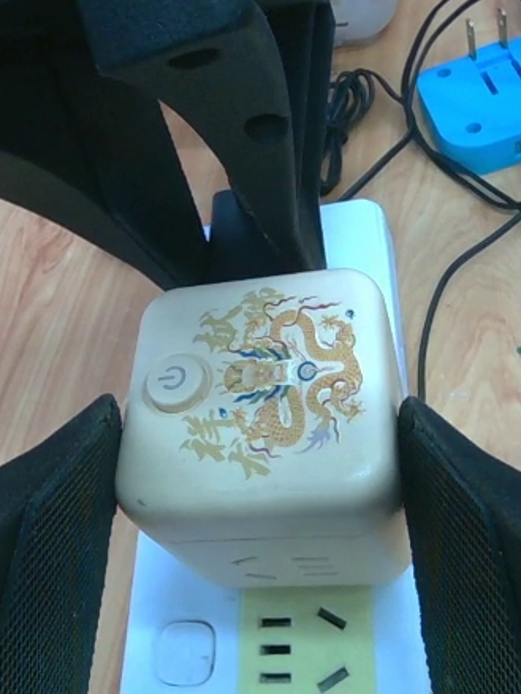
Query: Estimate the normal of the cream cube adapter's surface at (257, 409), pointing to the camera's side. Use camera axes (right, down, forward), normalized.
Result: [-0.24, -0.53, -0.81]
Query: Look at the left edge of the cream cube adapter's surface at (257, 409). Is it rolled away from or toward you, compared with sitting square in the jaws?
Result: Away from me.
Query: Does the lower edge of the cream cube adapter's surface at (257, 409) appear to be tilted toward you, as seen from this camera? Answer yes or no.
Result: Yes.
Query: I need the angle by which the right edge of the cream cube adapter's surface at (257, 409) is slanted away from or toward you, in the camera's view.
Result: 16° toward me.
